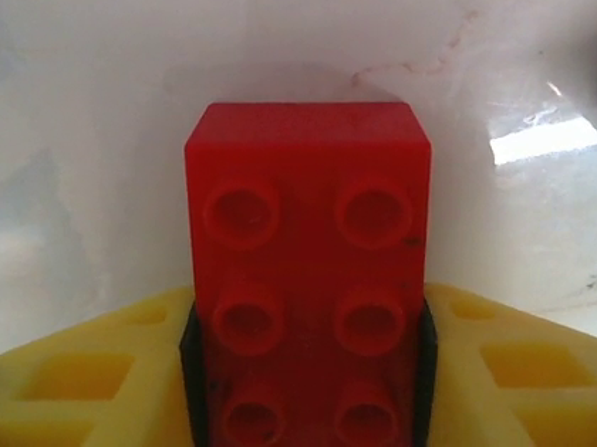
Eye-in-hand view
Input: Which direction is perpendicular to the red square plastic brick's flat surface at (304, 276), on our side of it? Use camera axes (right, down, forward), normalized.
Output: (0.00, 0.46, -0.89)
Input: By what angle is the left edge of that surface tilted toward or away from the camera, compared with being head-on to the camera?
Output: toward the camera by 1°
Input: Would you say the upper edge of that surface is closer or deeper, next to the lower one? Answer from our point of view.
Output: closer
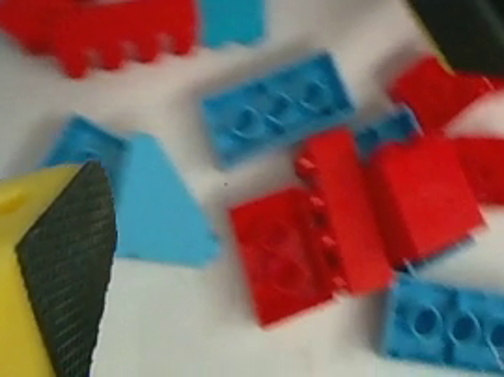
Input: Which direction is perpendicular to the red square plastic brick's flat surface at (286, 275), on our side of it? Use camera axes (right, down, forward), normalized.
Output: (0.05, -0.13, -0.99)
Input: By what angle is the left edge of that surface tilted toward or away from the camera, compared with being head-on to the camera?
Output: toward the camera by 6°
